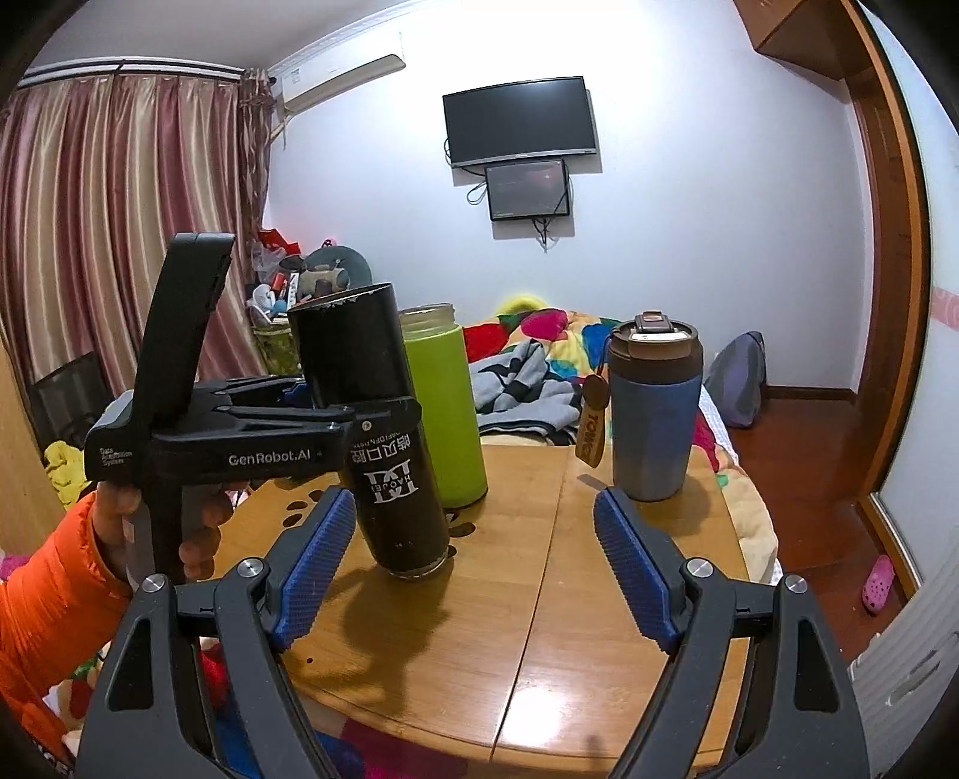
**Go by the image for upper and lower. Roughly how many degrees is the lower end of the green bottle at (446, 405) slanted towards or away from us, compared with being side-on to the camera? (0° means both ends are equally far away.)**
Away from us by 22°

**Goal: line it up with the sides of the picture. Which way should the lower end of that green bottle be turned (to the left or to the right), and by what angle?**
Turn it to the left by 11°

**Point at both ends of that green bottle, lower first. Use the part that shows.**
(467, 506) and (427, 304)

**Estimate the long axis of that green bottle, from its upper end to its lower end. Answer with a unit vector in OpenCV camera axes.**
x=0.15, y=0.93, z=0.33

